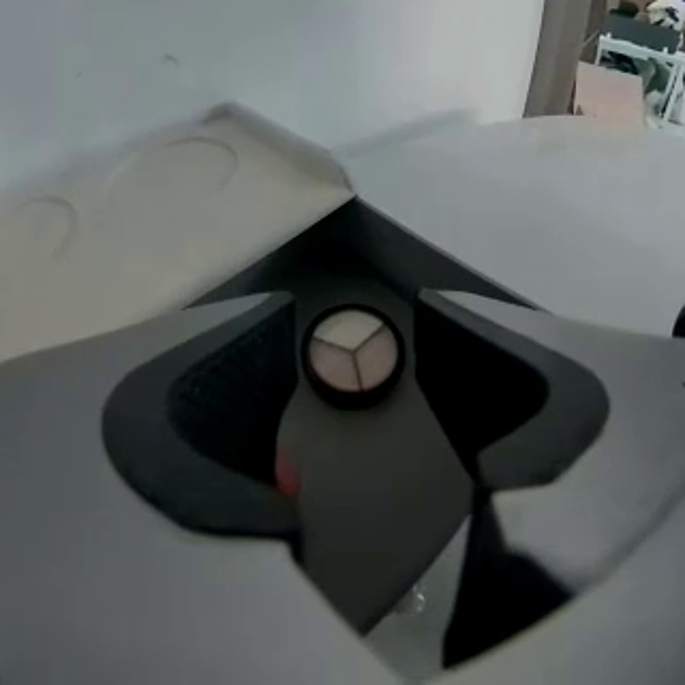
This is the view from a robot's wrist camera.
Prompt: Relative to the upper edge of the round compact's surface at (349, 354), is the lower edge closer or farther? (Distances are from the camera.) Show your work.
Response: Normal (right, down, forward): (-0.01, -0.34, -0.94)
Result: Closer

